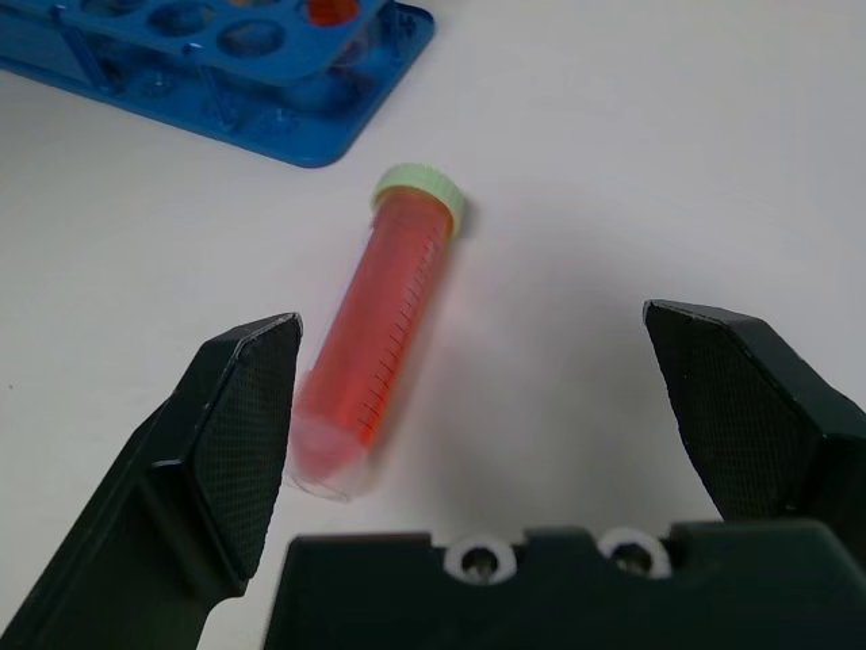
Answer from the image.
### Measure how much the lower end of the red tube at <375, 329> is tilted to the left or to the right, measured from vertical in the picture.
left by 21°

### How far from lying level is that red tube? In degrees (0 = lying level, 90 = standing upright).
1°

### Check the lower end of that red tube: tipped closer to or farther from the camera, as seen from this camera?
closer

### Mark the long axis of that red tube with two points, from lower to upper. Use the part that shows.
<312, 492> and <437, 170>

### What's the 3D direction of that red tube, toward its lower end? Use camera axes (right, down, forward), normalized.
[-0.28, 0.84, -0.47]

